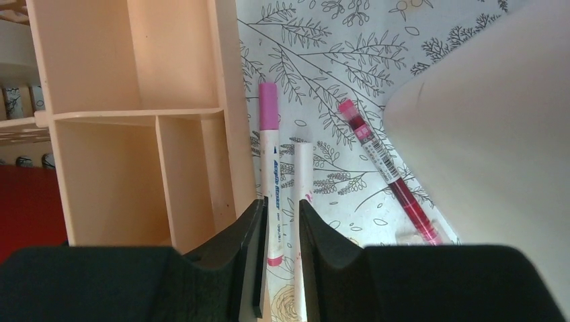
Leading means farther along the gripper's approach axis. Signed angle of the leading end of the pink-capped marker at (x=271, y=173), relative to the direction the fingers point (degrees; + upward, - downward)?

45

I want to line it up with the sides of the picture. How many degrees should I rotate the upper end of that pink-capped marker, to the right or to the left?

Turn it 3° right.

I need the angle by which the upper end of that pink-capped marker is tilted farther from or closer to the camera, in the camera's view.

7° closer.

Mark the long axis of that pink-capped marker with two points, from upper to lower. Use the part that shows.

(x=267, y=82) and (x=276, y=265)

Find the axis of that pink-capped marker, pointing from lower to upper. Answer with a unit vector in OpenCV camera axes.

[-0.05, -1.00, -0.07]

